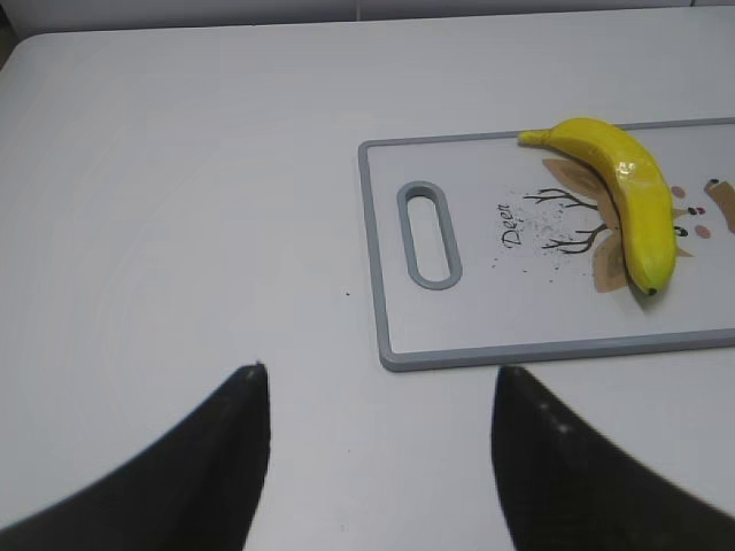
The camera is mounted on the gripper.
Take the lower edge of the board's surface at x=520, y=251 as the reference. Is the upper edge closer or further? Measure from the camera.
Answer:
Further
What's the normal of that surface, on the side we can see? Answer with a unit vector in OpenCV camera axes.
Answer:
[-0.02, -0.60, -0.80]
